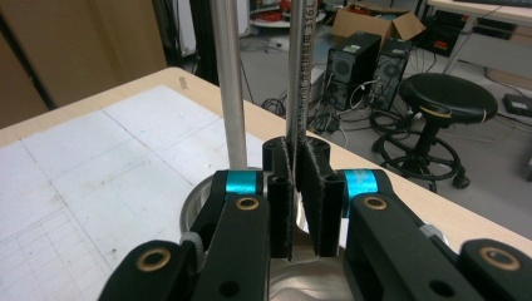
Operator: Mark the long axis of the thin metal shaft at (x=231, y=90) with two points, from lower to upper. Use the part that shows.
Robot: (x=239, y=169) and (x=221, y=0)
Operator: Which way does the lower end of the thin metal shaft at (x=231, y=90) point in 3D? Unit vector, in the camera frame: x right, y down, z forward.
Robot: x=0.02, y=0.77, z=0.64
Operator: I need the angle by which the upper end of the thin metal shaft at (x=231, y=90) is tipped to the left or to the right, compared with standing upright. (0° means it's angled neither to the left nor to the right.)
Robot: 1° left
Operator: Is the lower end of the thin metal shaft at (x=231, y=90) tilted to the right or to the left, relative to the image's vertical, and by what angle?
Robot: 6° right
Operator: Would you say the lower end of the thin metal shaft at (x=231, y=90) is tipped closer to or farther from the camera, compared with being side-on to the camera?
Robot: Farther
